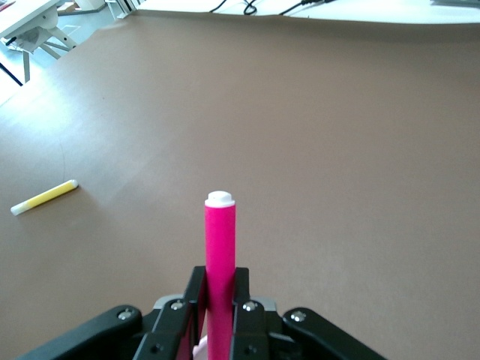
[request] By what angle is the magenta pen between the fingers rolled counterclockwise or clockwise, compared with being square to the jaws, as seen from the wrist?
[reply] 2 degrees clockwise.
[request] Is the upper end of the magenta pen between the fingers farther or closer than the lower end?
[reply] Closer.
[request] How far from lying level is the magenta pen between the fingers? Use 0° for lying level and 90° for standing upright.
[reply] 43 degrees.
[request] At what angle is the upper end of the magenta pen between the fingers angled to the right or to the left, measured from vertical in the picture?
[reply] 0 degrees.
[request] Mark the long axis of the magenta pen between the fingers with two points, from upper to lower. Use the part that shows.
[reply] (x=221, y=191) and (x=220, y=359)
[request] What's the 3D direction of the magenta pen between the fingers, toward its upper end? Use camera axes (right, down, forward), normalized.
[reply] x=0.01, y=-0.99, z=-0.14
